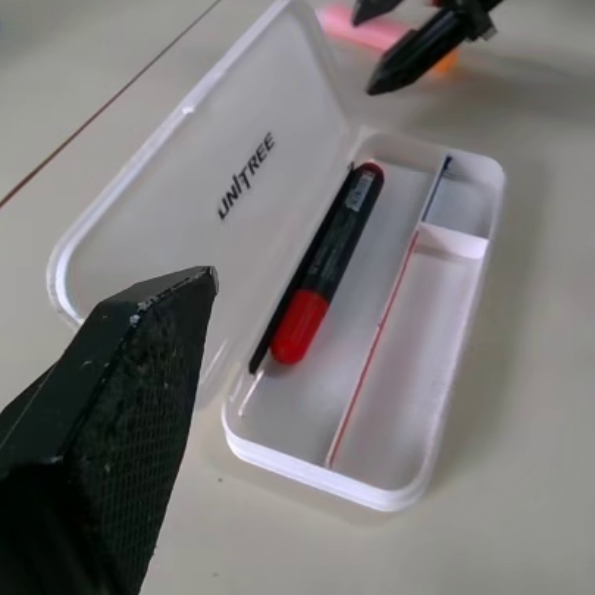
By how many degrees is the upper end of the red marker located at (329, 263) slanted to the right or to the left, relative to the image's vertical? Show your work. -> Ends: upper (376, 165); lower (280, 362)
Result: To the right by 26 degrees
